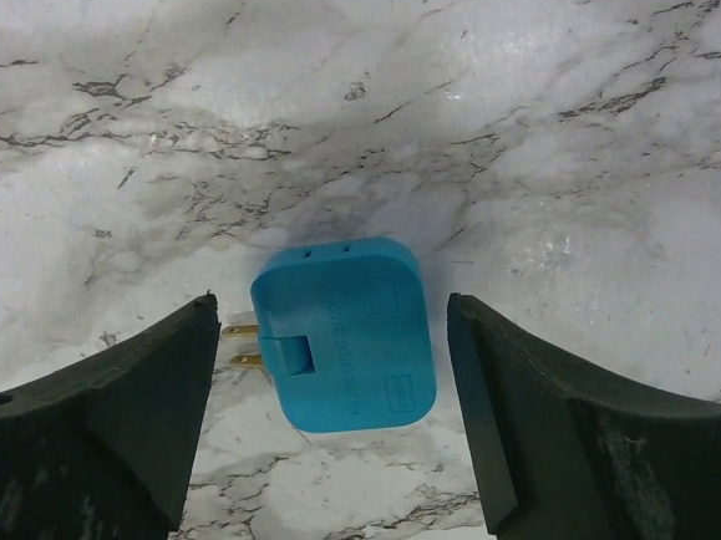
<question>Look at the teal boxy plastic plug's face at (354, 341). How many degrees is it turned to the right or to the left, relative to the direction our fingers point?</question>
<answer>To the left by 6°.</answer>
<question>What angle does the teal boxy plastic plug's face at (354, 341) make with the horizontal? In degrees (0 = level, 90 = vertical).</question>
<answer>1°.</answer>
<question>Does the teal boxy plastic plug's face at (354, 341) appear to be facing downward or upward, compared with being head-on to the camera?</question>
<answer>Downward.</answer>
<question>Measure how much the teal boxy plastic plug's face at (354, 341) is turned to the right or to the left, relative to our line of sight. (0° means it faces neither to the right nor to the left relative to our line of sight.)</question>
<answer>To the left by 6°.</answer>
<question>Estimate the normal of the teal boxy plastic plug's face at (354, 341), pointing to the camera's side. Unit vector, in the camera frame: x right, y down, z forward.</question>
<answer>[-0.08, 0.36, -0.93]</answer>
